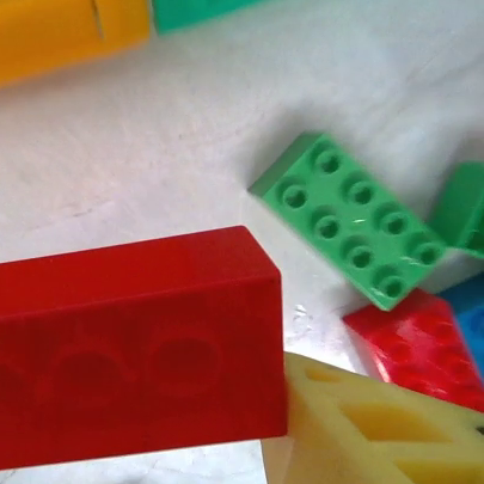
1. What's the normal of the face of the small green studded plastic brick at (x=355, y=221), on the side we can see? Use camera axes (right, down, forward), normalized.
(0.25, 0.22, -0.94)
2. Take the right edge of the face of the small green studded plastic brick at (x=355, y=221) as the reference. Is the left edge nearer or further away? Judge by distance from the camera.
Nearer
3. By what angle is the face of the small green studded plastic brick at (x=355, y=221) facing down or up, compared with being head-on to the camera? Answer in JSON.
{"direction": "down", "degrees": 11}
